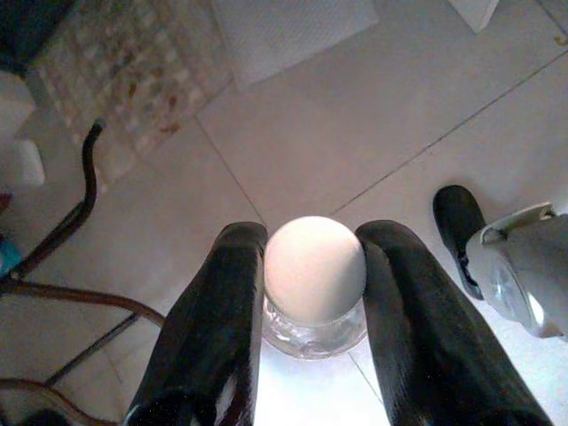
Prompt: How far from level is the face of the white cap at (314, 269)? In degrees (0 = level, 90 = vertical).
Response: 30°.

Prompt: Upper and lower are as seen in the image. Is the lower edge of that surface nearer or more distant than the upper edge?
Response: Nearer.

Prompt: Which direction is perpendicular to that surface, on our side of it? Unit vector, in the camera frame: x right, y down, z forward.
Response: (0.00, -0.30, -0.95)

